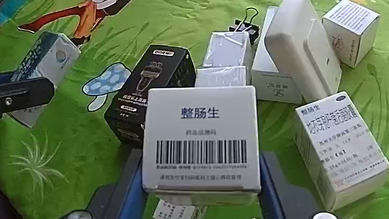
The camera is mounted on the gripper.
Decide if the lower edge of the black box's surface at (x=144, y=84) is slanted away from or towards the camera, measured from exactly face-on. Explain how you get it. Normal (right, down, forward): x=-0.22, y=-0.59, z=-0.77
Result: Towards.
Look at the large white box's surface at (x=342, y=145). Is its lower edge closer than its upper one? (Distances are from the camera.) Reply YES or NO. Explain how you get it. Normal (right, down, forward): x=-0.23, y=-0.57, z=-0.79
Result: YES
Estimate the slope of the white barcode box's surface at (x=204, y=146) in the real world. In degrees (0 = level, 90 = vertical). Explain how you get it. Normal (right, down, forward): x=-0.14, y=-0.42, z=-0.90
Up: x=-0.21, y=-0.58, z=-0.78
Result: 12 degrees.
